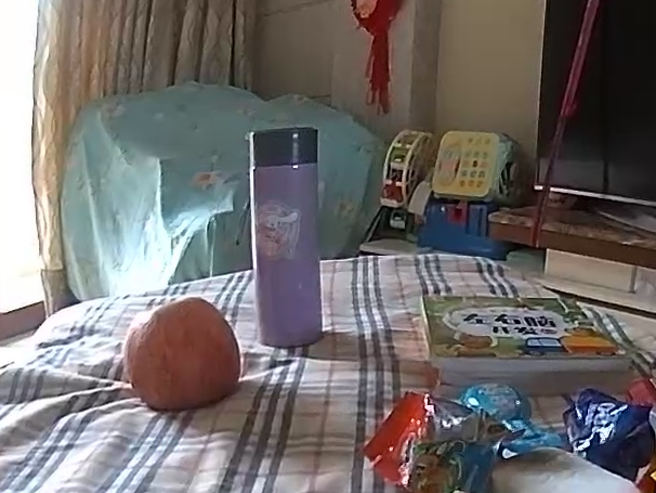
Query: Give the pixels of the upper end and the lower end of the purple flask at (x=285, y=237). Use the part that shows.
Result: (x=283, y=126) and (x=291, y=348)
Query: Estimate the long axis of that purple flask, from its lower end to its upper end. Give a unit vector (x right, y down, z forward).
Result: x=-0.05, y=-0.99, z=-0.09
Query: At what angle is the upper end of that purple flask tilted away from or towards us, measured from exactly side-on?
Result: 4 degrees towards us
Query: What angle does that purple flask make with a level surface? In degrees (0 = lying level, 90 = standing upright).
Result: 85 degrees
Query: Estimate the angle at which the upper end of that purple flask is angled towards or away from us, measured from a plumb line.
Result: 4 degrees away from us
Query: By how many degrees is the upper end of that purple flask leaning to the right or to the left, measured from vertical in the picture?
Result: 2 degrees to the left
